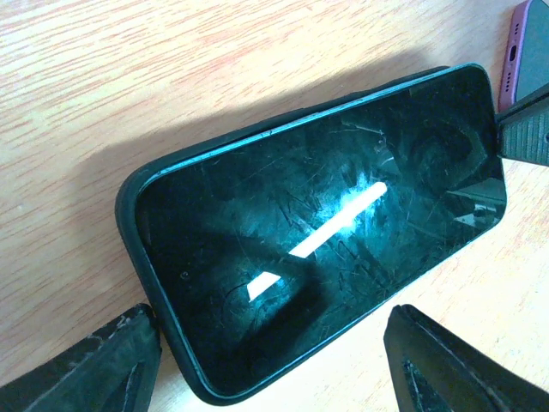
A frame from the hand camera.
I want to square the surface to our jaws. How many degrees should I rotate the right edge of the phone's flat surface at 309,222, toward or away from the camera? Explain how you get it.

Normal (right, down, forward): x=0.41, y=0.06, z=-0.91
Line between the fingertips: x=1.00, y=0.01, z=-0.01
Result: Turn it toward the camera by 25°

